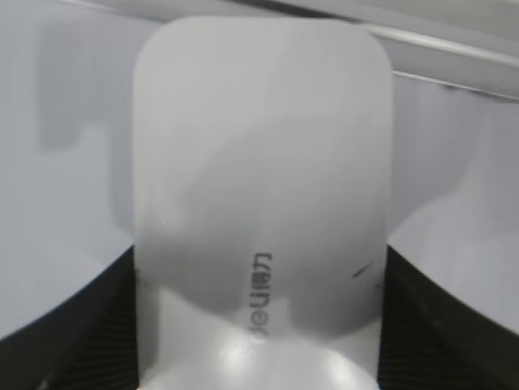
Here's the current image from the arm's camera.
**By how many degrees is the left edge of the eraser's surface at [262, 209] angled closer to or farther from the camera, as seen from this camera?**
0°

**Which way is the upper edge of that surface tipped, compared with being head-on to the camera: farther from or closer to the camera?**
closer to the camera

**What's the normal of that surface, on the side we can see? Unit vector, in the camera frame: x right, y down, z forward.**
[-0.01, 0.13, -0.99]

